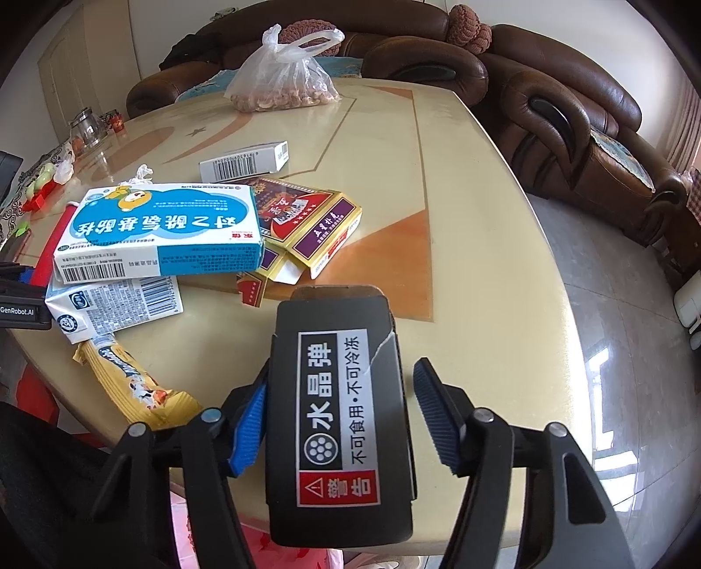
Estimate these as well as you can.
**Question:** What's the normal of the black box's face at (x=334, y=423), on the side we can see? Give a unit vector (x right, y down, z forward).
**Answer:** (-0.01, -0.64, -0.76)

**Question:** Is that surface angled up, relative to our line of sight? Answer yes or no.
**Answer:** Yes.

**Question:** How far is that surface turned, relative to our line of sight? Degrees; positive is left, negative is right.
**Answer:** 4

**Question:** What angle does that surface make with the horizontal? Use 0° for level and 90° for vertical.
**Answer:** 4°.

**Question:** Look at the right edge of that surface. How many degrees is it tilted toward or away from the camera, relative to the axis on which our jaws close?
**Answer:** Toward by 1°.

